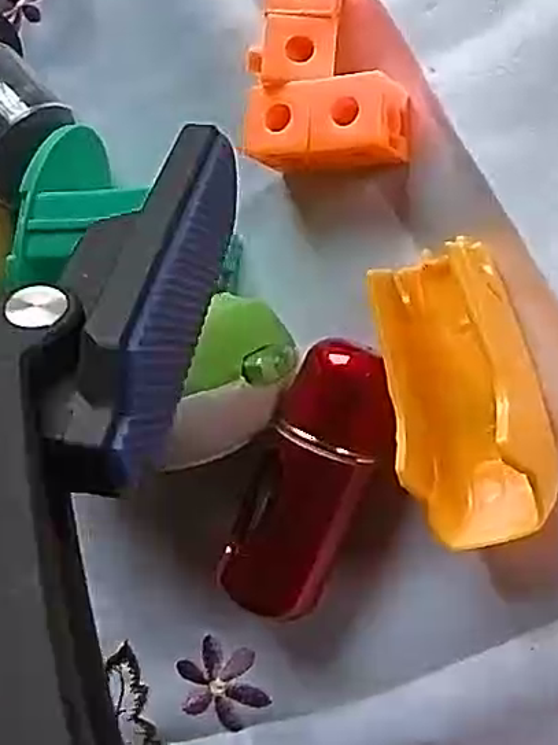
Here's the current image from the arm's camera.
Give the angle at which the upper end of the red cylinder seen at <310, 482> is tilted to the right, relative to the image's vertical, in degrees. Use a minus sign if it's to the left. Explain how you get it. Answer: Ends: upper <361, 347>; lower <257, 615>
Result: 21
